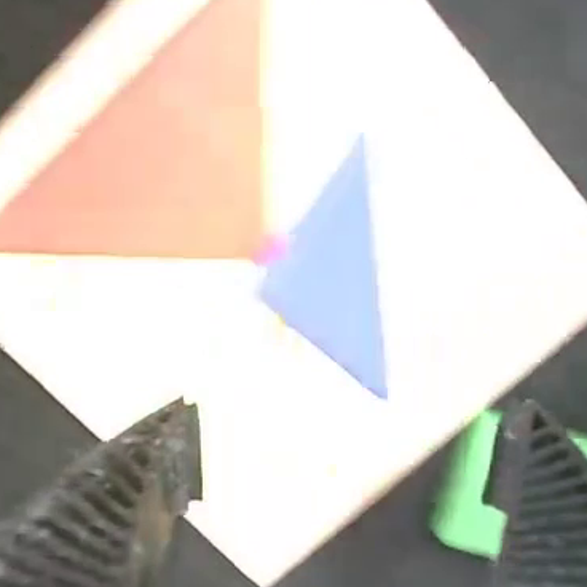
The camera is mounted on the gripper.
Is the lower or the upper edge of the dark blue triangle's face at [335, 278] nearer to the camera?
The upper edge.
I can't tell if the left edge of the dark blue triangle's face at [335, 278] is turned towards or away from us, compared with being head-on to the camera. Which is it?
Towards us.
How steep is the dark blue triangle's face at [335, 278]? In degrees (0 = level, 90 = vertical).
1°.
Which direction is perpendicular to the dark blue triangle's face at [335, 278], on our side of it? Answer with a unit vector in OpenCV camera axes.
(0.14, 0.18, -0.97)
